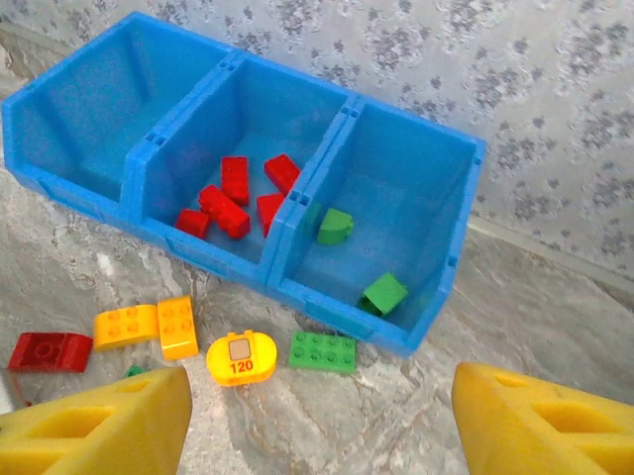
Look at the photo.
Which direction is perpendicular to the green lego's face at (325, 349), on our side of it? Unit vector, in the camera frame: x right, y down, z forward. x=0.10, y=-0.49, z=-0.86
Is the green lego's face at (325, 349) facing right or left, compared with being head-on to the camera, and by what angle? 7° right.
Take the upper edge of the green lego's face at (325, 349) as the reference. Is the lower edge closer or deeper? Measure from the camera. Closer.
